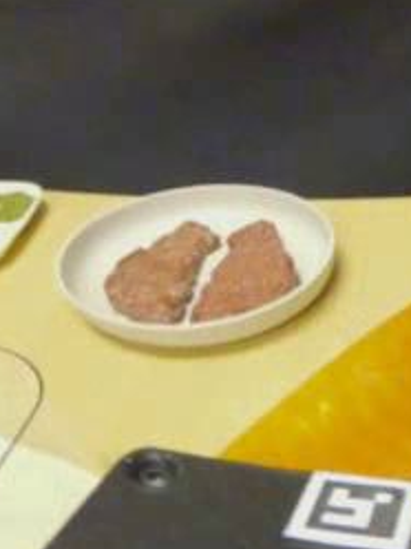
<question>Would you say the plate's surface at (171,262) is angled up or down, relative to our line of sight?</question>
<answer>up</answer>
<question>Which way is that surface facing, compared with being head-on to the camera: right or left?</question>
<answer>left</answer>
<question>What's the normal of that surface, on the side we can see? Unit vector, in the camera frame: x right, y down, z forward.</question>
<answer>x=-0.21, y=-0.81, z=-0.55</answer>
